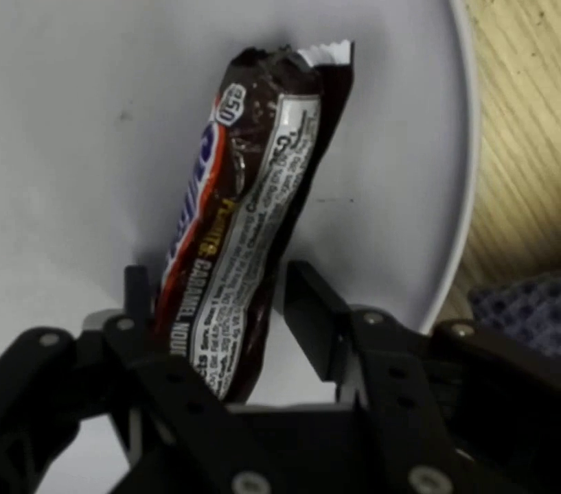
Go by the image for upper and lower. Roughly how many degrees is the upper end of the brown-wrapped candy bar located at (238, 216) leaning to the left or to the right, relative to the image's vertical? to the right by 17°
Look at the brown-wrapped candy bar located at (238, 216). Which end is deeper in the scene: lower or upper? the lower end
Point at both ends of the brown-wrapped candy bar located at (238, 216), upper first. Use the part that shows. (294, 31) and (186, 386)
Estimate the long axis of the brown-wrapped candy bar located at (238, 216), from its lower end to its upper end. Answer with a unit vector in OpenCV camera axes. x=0.30, y=-0.91, z=-0.30
